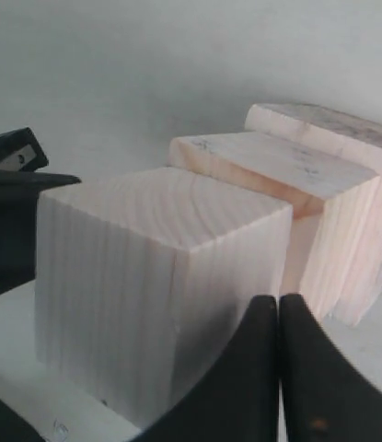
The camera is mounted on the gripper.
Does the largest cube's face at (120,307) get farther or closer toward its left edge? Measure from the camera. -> farther
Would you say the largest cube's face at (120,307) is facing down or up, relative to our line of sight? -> down
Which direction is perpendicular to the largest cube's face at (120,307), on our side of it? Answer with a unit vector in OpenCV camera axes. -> (-0.59, 0.20, -0.78)
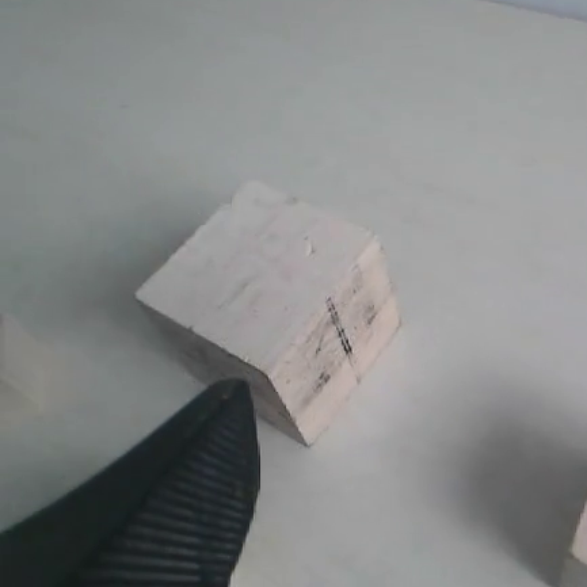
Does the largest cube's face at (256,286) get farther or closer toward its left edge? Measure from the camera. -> farther
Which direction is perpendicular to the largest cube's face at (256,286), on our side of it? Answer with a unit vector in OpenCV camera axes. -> (-0.25, -0.54, -0.80)
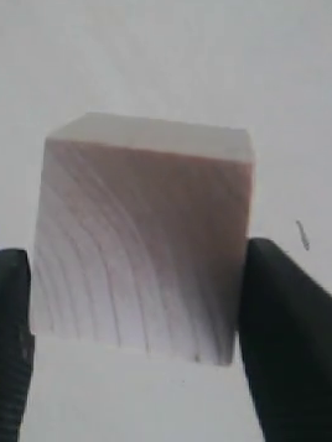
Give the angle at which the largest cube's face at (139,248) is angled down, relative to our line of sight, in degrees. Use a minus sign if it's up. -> 15
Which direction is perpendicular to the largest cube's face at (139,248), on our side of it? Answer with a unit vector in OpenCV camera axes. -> (-0.11, 0.21, -0.97)
